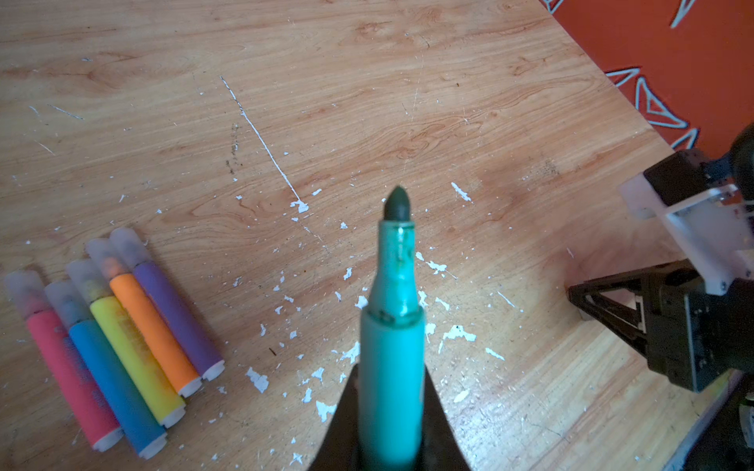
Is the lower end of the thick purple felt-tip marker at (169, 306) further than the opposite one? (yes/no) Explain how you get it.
Ends: lower (217, 376); upper (117, 228)
Axis, upper to lower (right, down, forward): x=0.68, y=0.72, z=-0.15
Result: no

